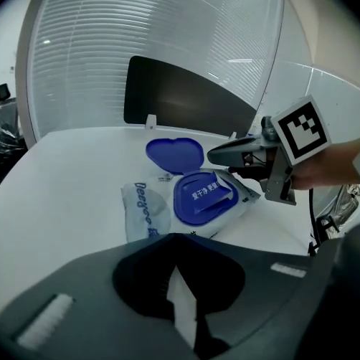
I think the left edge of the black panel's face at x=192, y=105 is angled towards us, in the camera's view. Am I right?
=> yes
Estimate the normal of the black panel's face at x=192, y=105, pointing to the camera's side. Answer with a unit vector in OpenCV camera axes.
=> (0.45, 0.62, -0.65)
